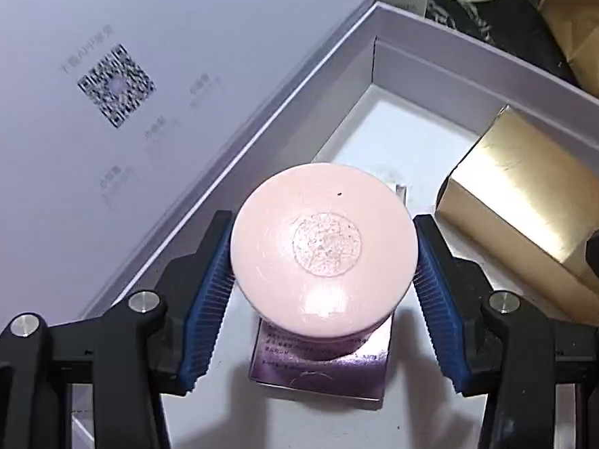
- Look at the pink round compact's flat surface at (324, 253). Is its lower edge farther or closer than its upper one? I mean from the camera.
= Closer.
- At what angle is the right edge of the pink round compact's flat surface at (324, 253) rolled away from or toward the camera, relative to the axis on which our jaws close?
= 0°.
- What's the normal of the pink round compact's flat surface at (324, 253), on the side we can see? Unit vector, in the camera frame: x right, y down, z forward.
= (-0.02, -0.36, -0.93)
